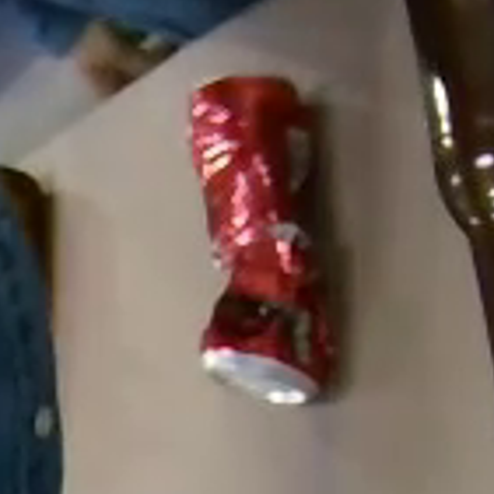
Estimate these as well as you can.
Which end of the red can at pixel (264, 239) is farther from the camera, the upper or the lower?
The upper end
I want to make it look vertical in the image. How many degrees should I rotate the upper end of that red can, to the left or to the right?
Turn it to the right by 5 degrees
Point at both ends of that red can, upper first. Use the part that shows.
(245, 79) and (274, 400)
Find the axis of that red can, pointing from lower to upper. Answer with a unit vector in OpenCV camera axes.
x=-0.03, y=-0.90, z=0.44
